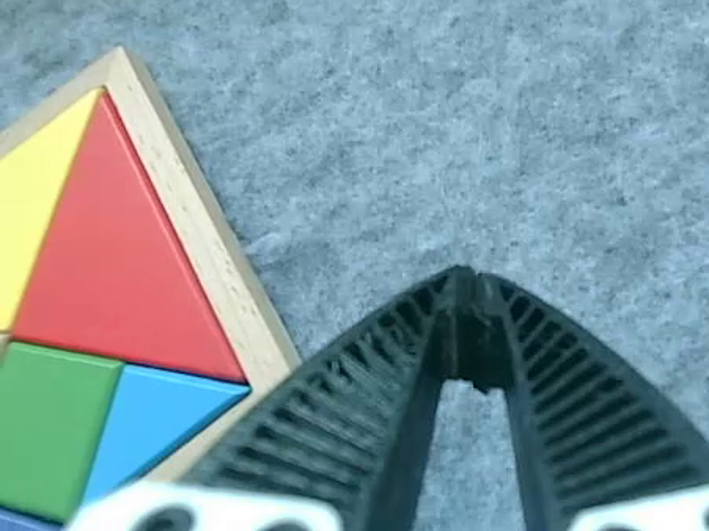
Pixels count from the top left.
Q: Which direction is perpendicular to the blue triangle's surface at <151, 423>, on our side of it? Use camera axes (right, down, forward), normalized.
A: x=-0.42, y=-0.21, z=-0.88
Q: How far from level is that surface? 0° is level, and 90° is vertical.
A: 1°
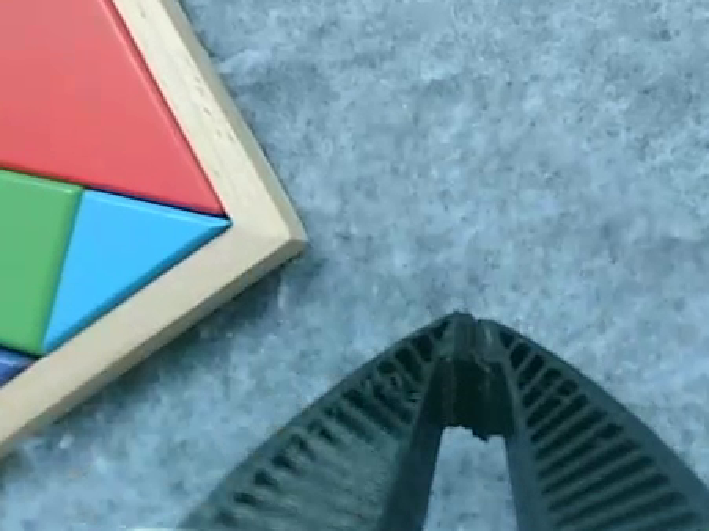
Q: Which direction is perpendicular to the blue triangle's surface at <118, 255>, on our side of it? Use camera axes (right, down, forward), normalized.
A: x=-0.39, y=-0.04, z=-0.92
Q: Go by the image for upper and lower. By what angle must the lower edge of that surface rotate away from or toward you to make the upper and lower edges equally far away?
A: turn it 5° away from me
